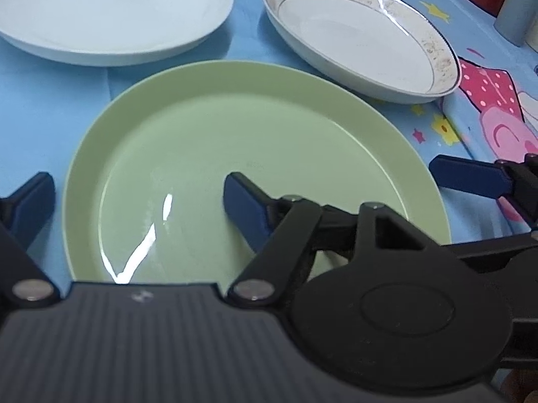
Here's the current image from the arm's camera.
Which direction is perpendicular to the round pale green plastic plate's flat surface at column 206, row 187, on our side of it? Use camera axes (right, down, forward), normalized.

x=0.33, y=-0.50, z=-0.80

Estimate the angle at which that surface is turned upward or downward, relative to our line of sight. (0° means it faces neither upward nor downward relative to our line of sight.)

32 degrees up

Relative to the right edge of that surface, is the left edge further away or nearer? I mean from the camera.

nearer

